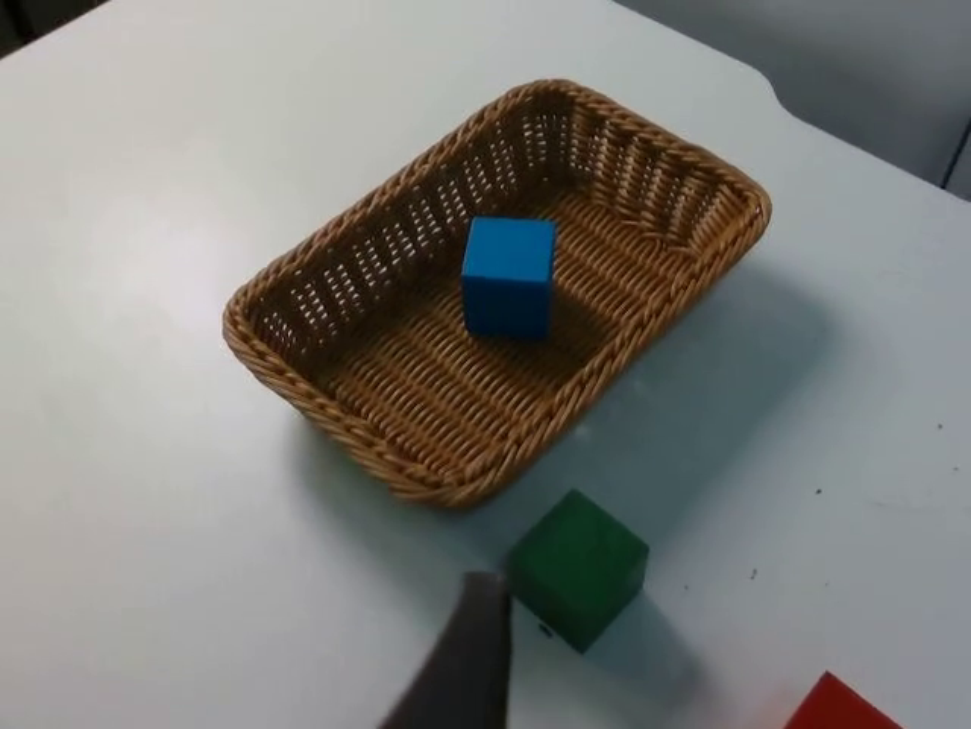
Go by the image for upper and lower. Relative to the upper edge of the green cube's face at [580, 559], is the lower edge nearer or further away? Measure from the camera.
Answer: Nearer.
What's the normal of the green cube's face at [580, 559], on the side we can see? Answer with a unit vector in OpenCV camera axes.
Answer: [-0.04, -0.59, -0.81]
